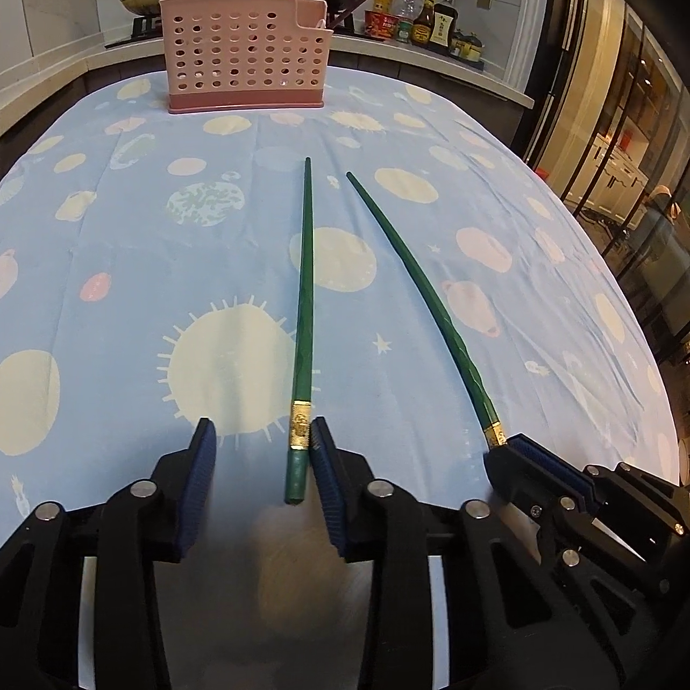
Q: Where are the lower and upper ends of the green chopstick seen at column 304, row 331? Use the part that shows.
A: column 293, row 504 and column 307, row 157
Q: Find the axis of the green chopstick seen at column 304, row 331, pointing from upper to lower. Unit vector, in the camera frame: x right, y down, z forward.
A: [0.03, 0.85, -0.52]
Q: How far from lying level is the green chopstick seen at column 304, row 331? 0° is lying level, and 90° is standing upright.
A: 0 degrees
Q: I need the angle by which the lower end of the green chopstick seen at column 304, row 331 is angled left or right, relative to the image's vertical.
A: 2 degrees left
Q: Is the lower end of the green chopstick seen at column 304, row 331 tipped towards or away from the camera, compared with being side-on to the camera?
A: towards the camera
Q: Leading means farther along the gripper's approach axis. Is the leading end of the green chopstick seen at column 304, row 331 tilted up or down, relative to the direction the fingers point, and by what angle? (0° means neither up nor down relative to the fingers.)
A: 43 degrees up
